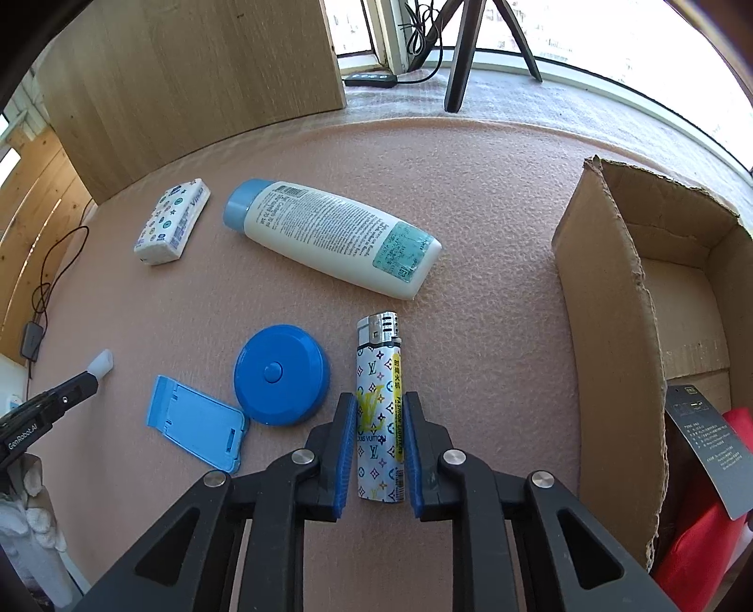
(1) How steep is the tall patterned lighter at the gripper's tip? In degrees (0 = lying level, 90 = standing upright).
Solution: 3°
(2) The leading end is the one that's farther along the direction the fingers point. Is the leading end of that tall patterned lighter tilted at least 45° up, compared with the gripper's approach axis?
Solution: Yes
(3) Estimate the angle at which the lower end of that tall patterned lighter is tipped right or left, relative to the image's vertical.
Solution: Right by 1°
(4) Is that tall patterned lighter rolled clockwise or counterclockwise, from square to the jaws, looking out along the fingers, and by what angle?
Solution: Counterclockwise by 1°
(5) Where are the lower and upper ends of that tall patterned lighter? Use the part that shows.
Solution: (381, 502) and (378, 312)
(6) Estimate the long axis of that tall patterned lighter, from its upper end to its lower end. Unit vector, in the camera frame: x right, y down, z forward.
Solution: [0.02, 0.92, -0.39]
